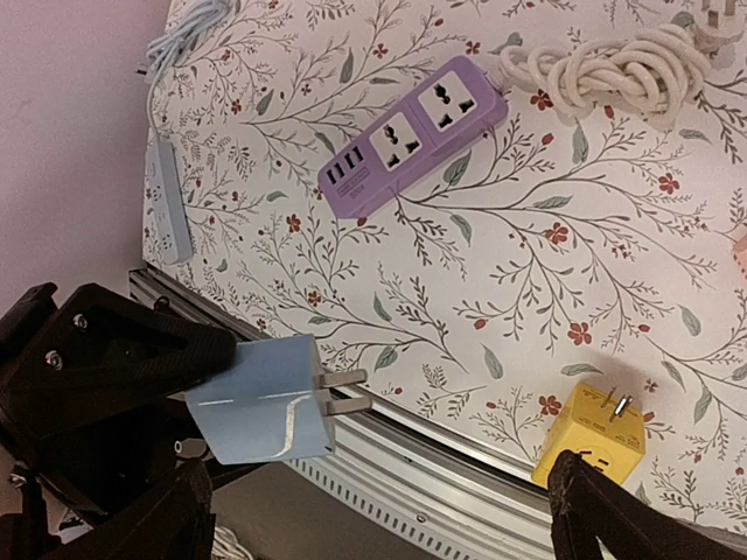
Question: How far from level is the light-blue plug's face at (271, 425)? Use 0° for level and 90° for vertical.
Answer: 42 degrees.

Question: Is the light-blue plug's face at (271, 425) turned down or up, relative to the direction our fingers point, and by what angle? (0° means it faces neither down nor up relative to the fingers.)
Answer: Down by 2 degrees.

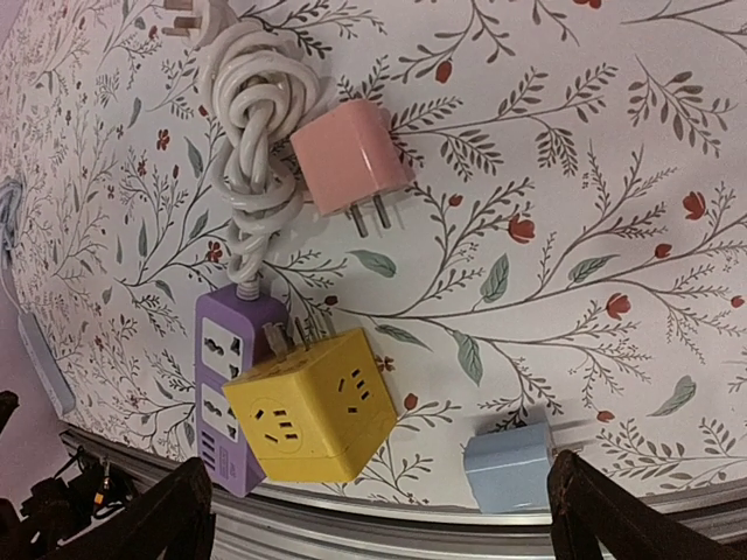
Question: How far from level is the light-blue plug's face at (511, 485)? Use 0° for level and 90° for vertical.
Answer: 6 degrees.

